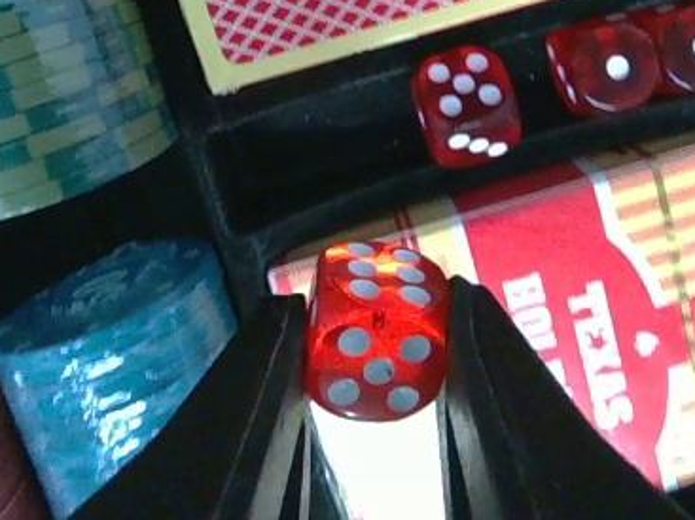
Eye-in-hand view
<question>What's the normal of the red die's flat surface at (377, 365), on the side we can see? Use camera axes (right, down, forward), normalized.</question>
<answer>(0.06, 0.35, -0.93)</answer>
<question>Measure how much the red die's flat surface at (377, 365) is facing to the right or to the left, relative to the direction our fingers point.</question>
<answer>6° to the right.</answer>
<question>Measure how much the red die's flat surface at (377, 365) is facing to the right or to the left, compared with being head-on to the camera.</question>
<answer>6° to the right.</answer>
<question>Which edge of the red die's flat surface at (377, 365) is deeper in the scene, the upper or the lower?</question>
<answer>The lower edge.</answer>
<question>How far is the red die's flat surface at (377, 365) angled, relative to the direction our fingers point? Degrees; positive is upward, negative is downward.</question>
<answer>18</answer>
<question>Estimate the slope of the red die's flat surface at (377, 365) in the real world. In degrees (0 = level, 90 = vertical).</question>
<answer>6°.</answer>
